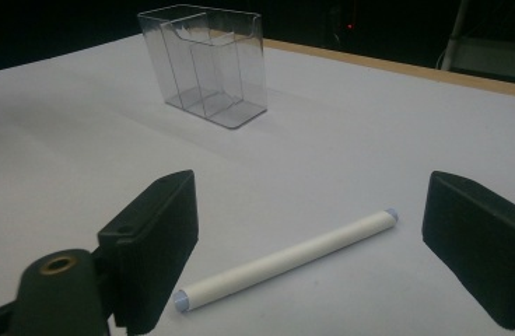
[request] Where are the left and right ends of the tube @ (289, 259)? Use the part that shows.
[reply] (174, 304) and (397, 215)
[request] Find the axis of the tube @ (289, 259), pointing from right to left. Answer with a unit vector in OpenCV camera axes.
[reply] [-0.93, 0.27, -0.25]
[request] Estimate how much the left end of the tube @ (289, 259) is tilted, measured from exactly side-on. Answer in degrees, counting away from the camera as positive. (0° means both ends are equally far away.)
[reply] -16
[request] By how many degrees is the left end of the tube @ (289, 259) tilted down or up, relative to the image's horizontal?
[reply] 22° down
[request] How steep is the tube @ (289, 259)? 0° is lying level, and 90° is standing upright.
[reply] 0°
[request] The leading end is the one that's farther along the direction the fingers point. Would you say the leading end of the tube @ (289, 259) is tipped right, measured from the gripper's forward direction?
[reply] yes
